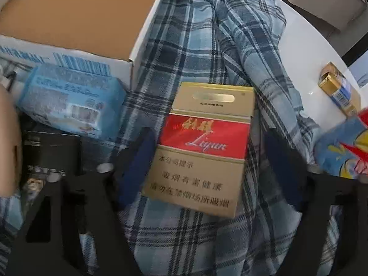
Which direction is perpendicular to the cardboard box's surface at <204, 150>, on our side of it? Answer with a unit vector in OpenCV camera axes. x=-0.21, y=-0.33, z=-0.92
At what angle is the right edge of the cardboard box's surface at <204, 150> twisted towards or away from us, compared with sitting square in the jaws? Towards us by 6°
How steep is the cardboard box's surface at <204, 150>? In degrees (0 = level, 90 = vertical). 26°
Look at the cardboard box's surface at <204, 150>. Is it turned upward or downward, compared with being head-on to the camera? Upward
